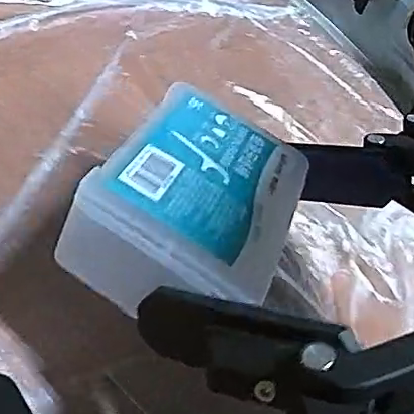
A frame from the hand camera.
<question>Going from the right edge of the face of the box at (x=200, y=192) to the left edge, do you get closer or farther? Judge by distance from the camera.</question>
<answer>Closer.</answer>
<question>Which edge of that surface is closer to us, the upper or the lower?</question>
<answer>The lower edge.</answer>
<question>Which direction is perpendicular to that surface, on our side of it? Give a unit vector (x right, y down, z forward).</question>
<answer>(0.43, -0.70, -0.58)</answer>
